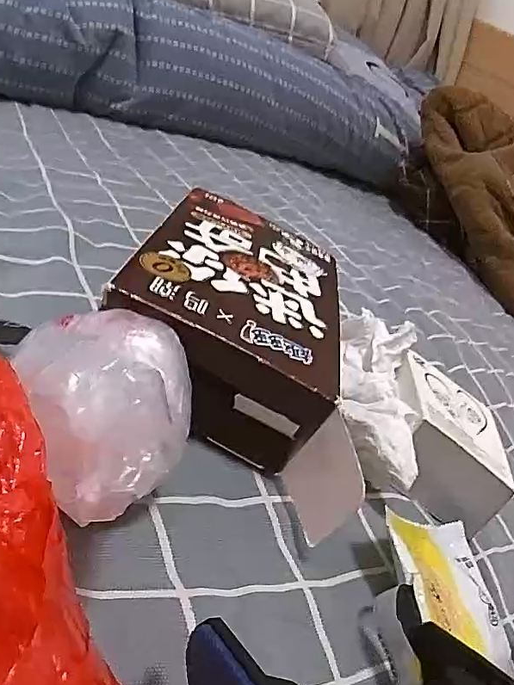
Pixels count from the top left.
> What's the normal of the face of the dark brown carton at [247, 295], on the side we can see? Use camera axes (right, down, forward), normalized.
(0.44, -0.75, -0.49)
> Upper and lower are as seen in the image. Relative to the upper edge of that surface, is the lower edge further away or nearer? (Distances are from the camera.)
nearer
